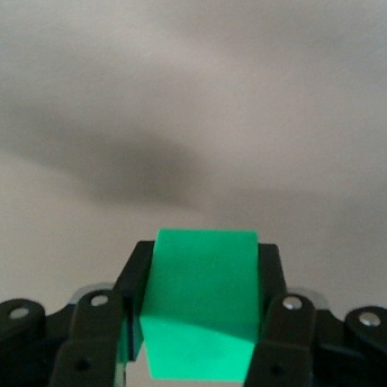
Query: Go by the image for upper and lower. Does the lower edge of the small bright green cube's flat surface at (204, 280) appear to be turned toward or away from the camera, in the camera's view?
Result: Toward
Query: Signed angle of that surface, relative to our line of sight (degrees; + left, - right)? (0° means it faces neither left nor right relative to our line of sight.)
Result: 0
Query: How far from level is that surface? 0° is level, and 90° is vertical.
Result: 78°
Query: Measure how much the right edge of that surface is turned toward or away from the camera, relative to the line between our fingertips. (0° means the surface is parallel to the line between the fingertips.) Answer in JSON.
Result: {"direction": "away", "degrees": 4}
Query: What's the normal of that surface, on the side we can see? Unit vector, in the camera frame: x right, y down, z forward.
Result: x=-0.01, y=-0.71, z=-0.71
